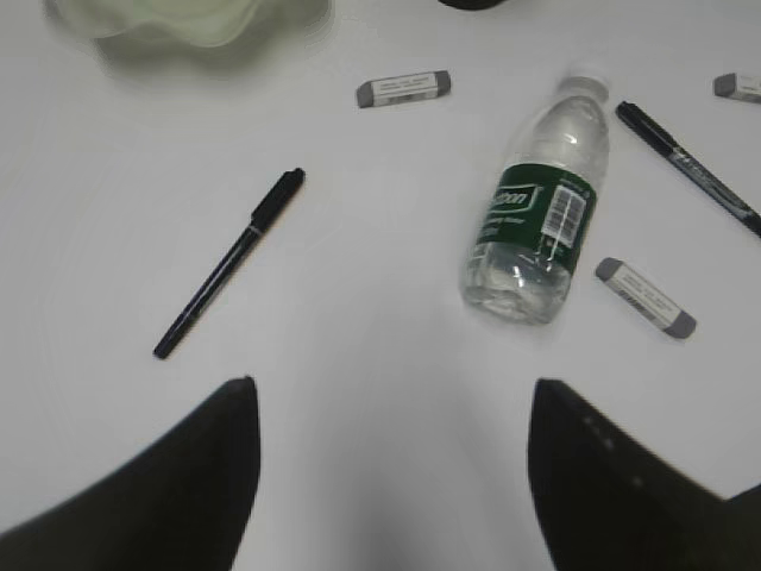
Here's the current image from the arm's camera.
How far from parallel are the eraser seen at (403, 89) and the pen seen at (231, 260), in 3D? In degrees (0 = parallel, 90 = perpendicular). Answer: 45°
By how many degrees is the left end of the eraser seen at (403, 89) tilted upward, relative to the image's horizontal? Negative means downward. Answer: -9
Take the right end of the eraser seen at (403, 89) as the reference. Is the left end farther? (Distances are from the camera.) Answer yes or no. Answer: no
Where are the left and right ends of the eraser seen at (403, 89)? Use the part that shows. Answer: (356, 97) and (450, 81)
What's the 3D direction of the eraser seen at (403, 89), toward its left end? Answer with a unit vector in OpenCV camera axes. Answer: [-0.97, 0.20, -0.12]
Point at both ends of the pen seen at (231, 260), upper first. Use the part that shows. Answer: (300, 168) and (157, 357)
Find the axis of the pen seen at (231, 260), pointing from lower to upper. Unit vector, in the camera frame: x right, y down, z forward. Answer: [0.53, -0.81, 0.24]
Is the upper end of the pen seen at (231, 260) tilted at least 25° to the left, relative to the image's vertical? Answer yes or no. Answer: no
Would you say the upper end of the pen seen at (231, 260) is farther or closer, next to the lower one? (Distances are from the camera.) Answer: farther
